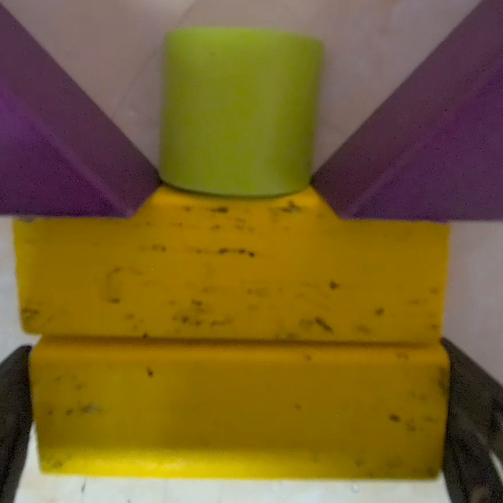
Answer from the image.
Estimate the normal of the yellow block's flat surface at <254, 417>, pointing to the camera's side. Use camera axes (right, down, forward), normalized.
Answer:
x=0.04, y=0.37, z=-0.93
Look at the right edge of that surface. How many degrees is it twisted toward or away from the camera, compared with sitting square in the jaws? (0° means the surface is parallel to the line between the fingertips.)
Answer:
toward the camera by 2°
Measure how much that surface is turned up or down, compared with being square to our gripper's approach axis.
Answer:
up by 18°
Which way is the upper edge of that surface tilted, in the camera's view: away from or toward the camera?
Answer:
toward the camera
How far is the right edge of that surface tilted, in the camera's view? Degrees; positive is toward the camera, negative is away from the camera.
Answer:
-3
